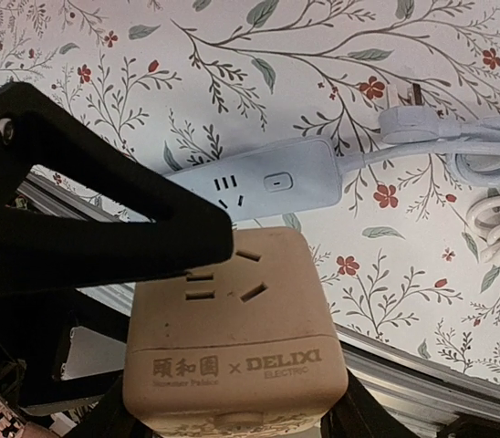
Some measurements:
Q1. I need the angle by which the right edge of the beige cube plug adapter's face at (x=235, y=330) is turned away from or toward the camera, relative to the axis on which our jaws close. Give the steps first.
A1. Normal (right, down, forward): (0.01, -0.74, -0.67)
Line between the fingertips: (1.00, -0.02, 0.05)
Result: 1 deg toward.

